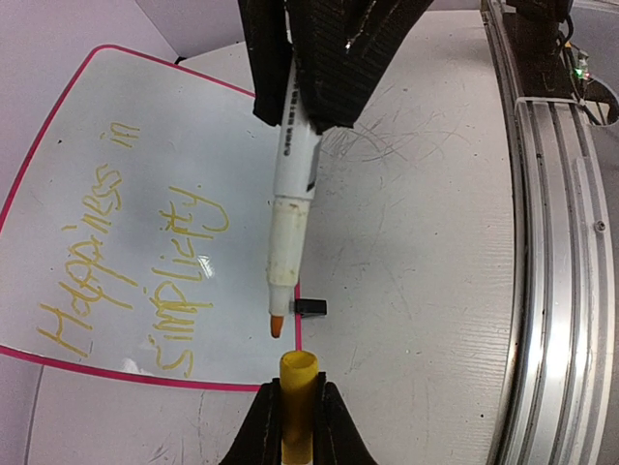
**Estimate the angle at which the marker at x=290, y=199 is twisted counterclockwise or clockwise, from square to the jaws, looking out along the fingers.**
Clockwise by 5°.

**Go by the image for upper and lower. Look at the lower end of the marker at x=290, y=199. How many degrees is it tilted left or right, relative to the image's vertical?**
Left by 5°.

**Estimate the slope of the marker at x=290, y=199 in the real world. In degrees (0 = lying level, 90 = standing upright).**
32°.

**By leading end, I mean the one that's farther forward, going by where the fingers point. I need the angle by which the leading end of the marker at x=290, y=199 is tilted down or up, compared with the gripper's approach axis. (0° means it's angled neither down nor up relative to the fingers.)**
Up by 74°.

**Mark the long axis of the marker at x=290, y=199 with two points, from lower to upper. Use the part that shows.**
x=280, y=338 and x=303, y=61

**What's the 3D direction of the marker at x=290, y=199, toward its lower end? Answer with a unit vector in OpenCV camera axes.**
[-0.09, 0.98, 0.18]

